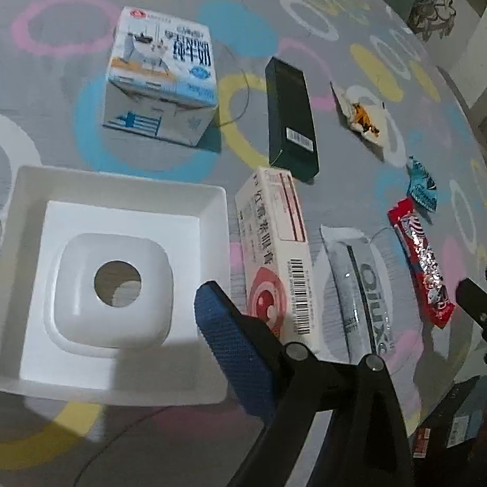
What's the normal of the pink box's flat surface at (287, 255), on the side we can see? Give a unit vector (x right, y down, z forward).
(0.48, -0.37, -0.79)
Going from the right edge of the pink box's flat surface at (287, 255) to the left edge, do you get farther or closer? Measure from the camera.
closer
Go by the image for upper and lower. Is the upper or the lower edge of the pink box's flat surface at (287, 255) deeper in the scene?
the upper edge
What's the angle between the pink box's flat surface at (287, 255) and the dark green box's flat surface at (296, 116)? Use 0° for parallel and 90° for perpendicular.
3 deg
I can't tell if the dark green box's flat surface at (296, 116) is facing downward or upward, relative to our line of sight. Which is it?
upward
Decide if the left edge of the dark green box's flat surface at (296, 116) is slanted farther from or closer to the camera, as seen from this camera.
closer to the camera
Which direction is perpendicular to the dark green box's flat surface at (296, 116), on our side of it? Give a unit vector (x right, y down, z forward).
(0.51, -0.33, -0.80)
